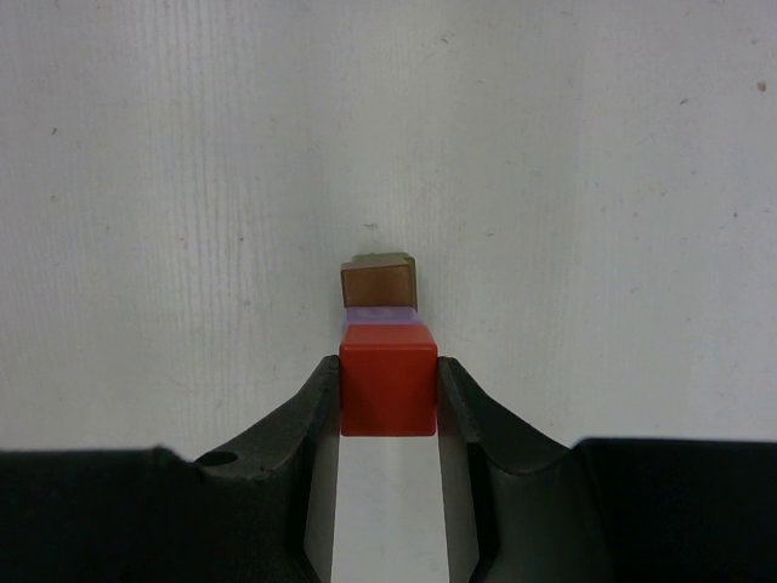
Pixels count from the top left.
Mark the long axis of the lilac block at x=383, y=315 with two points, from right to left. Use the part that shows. x=421, y=315 and x=344, y=315
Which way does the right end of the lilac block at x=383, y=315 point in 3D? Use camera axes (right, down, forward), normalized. (1.00, 0.00, -0.01)
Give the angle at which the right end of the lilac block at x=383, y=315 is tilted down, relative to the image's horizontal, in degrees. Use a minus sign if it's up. 0
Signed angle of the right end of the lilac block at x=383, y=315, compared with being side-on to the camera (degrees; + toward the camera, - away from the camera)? 1
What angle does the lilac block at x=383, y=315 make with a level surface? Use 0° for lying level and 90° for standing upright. 5°
